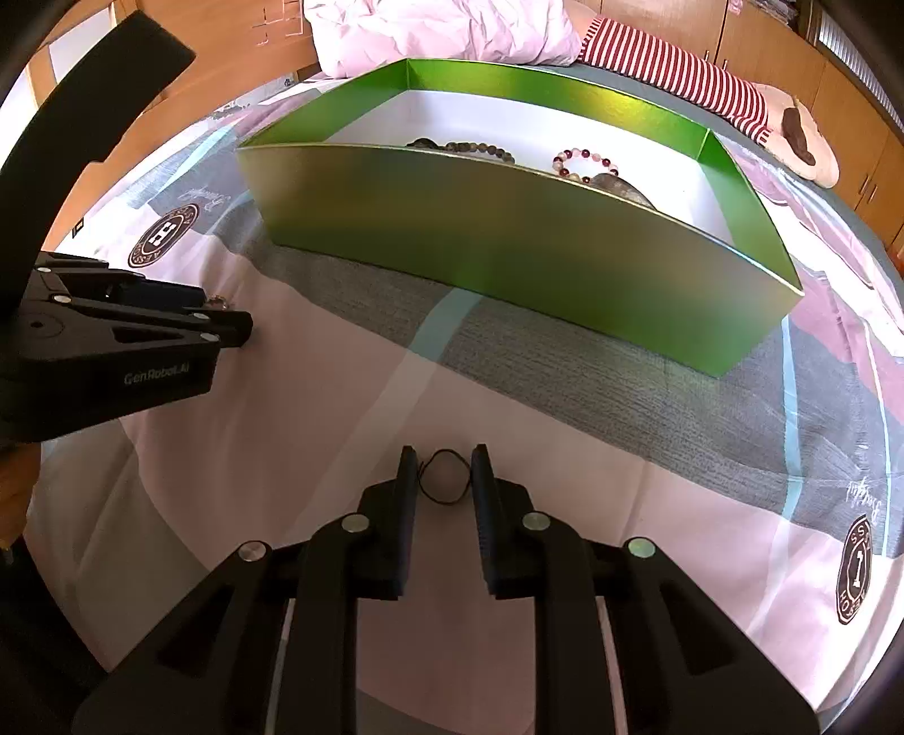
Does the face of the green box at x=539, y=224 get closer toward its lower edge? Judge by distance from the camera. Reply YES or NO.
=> NO
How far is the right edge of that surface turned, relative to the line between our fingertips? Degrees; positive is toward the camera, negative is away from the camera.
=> 21
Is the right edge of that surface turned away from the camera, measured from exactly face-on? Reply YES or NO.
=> NO
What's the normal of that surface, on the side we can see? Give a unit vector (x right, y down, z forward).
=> [-0.36, 0.82, -0.45]
